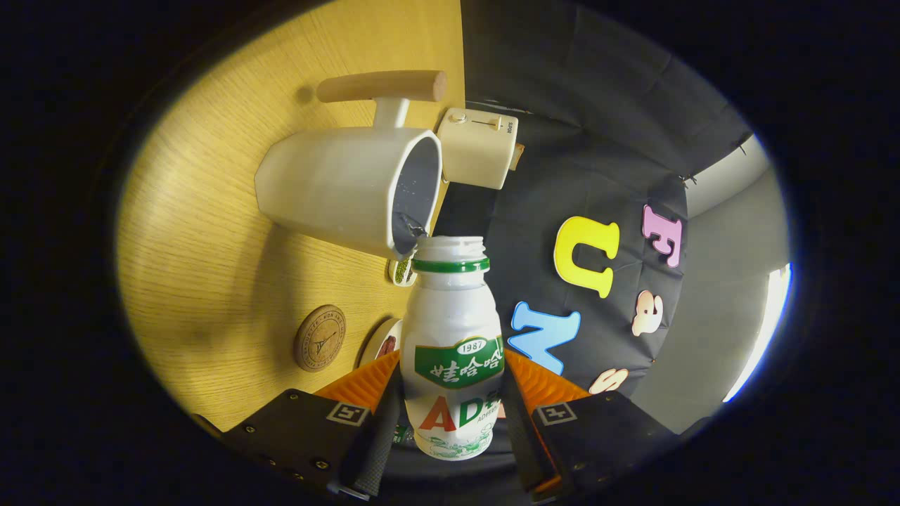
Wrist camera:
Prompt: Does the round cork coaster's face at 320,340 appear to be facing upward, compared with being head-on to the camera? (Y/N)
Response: N

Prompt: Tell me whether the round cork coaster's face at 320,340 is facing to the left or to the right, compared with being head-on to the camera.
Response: Right

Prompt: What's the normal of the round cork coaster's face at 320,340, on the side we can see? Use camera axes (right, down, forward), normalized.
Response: [0.96, 0.22, -0.15]

